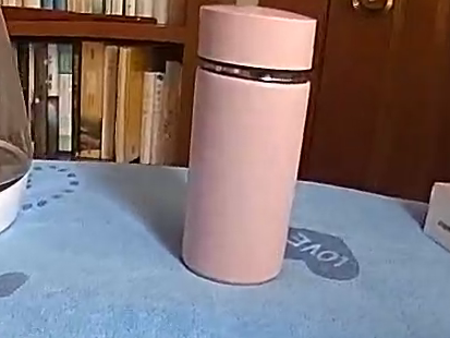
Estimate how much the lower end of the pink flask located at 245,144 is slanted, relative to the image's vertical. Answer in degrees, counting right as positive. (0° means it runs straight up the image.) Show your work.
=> Ends: lower 228,283; upper 260,6
Result: -7
